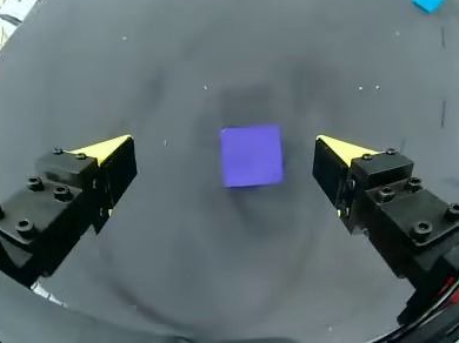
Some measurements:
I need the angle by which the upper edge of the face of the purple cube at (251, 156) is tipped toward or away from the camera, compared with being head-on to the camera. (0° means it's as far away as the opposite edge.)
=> Away by 4°
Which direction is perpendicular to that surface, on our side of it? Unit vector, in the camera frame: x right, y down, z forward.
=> [0.02, -0.01, -1.00]
